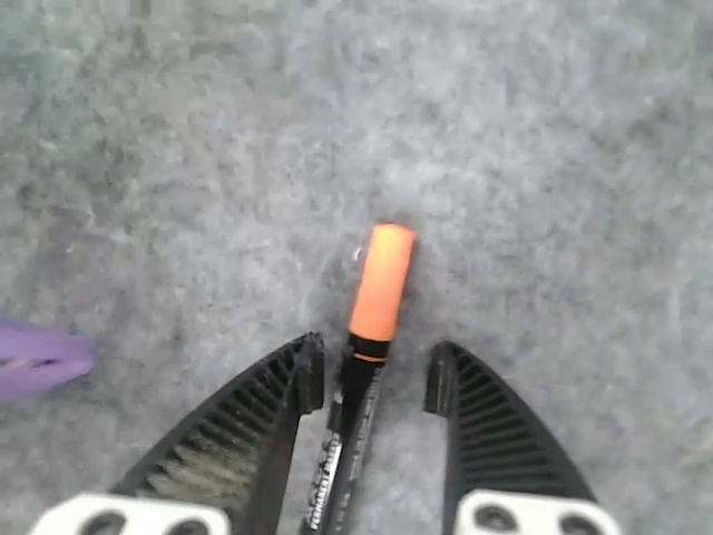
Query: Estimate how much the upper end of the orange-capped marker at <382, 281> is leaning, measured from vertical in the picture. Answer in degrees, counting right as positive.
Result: 13
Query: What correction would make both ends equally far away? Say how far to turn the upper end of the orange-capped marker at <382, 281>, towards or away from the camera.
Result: Turn it 8° away from the camera.
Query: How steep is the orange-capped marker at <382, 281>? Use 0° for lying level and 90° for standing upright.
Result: 0°.
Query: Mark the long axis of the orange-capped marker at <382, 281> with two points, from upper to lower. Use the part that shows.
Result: <396, 223> and <368, 340>
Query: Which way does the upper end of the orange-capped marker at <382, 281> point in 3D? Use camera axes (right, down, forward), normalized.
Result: (0.22, -0.97, -0.12)
